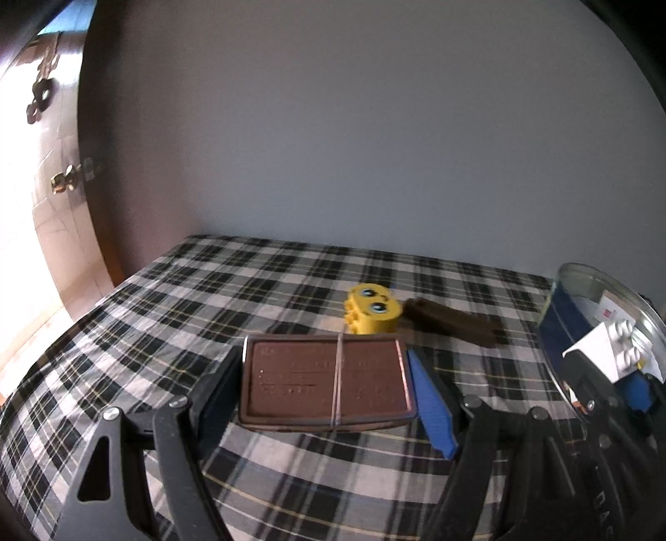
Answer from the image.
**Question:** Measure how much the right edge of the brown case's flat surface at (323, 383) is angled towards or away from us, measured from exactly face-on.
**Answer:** Away by 2 degrees

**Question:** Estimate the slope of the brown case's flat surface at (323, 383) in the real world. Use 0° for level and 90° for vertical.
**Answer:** 18 degrees

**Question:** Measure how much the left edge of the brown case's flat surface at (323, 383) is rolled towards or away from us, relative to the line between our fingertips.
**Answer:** Towards by 1 degree

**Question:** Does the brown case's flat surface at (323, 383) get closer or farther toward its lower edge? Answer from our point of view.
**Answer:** Closer

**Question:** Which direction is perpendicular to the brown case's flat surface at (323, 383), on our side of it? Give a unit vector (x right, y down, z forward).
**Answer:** [0.06, -0.68, -0.73]

